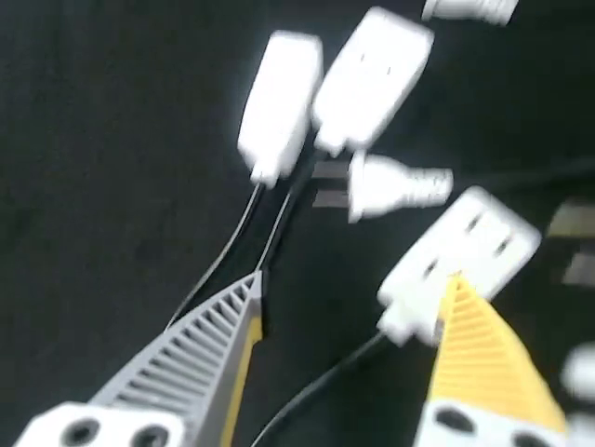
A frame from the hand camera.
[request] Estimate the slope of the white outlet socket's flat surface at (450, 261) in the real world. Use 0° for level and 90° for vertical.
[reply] 6°
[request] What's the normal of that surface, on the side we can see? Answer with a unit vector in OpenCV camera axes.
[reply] x=-0.16, y=-0.22, z=-0.96
